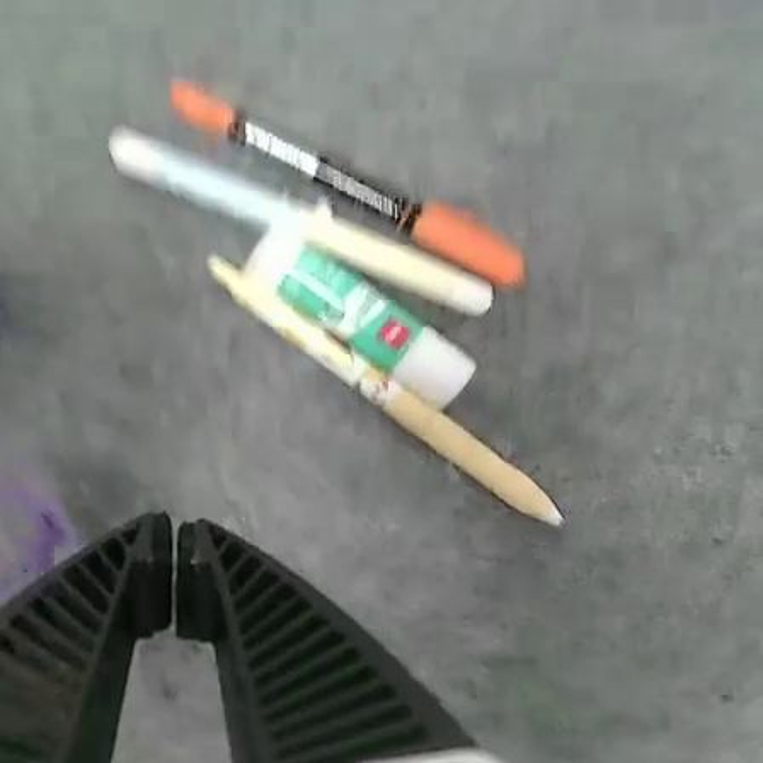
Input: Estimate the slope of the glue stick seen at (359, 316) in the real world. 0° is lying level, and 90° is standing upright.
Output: 1 degree.
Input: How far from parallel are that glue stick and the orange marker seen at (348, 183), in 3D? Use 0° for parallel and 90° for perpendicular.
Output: 7 degrees.
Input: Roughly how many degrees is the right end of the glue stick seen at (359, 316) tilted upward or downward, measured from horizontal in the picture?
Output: 35 degrees downward.
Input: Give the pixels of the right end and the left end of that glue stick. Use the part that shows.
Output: (463, 388) and (257, 245)
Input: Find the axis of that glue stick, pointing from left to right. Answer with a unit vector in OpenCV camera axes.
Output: (0.81, 0.58, 0.02)
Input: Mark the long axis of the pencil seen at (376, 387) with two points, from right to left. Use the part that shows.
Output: (561, 522) and (206, 262)
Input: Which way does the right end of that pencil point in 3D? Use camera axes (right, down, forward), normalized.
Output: (0.80, 0.60, 0.03)
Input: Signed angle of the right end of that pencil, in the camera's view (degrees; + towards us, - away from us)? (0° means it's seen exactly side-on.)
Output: -2
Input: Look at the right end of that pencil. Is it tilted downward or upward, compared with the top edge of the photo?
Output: Downward.
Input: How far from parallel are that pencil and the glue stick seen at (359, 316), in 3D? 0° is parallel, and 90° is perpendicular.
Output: 1 degree.
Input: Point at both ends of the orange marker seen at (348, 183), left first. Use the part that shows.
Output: (168, 93) and (528, 272)
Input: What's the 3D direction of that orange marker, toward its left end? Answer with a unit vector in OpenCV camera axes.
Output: (-0.88, -0.48, -0.02)
